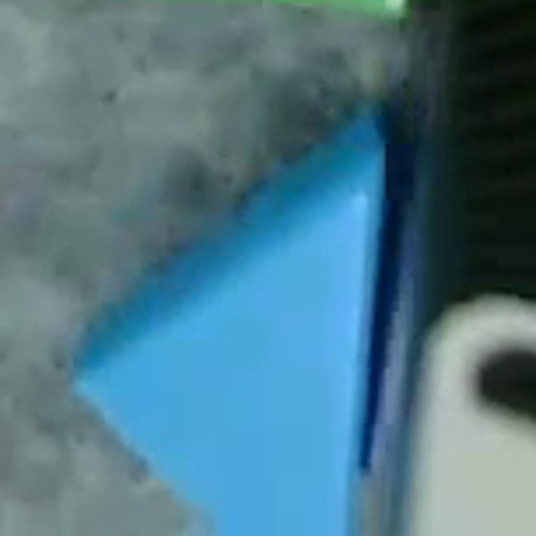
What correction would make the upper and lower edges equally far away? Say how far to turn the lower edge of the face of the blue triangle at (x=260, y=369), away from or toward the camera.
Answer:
Turn it 34 degrees toward the camera.
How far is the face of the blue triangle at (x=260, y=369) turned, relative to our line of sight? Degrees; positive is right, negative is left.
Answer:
1
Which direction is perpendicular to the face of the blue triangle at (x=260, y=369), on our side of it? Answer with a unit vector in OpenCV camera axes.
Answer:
x=0.02, y=0.52, z=-0.86
